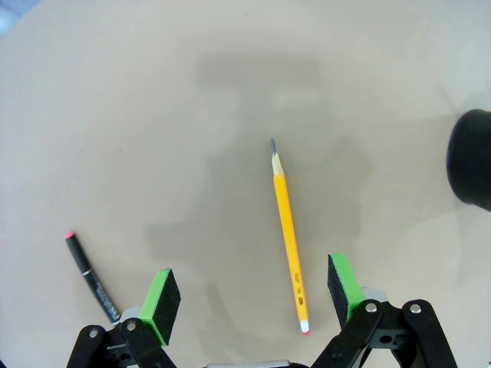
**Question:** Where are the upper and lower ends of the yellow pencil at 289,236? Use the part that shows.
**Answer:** 270,138 and 305,334

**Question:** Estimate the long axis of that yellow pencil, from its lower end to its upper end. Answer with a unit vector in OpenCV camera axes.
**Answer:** (-0.21, -0.96, -0.20)

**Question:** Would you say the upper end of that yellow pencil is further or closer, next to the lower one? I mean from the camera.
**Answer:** closer

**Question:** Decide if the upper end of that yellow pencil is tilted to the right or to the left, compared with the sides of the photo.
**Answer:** to the left

